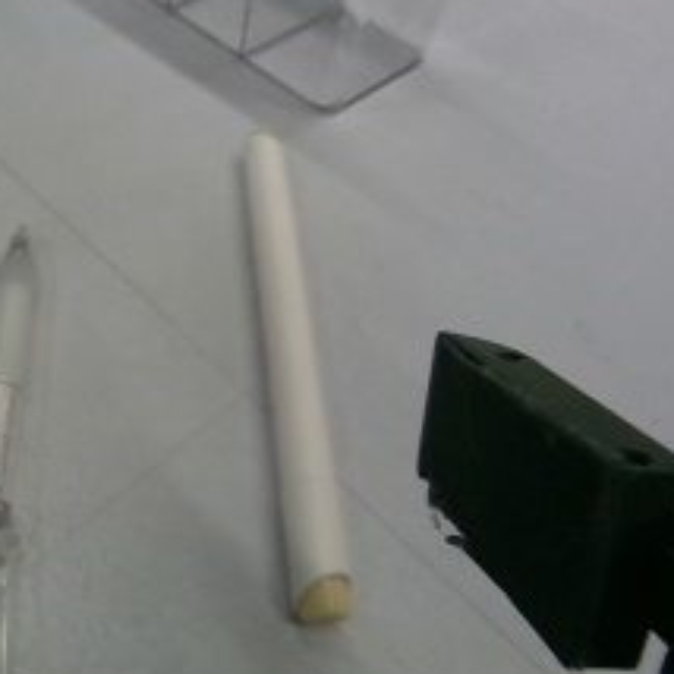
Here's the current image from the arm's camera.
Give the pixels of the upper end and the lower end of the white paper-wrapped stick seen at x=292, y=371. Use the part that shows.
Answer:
x=261, y=132 and x=323, y=622
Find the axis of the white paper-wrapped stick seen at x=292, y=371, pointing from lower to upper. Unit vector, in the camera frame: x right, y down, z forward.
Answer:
(-0.14, -0.82, 0.55)
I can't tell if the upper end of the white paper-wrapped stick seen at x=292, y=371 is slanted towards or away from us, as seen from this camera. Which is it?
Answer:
Away from us
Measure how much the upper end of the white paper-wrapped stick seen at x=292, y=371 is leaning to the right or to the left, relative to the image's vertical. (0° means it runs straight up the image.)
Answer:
7 degrees to the left
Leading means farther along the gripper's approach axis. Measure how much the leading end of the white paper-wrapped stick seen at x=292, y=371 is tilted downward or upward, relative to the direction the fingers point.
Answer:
37 degrees upward
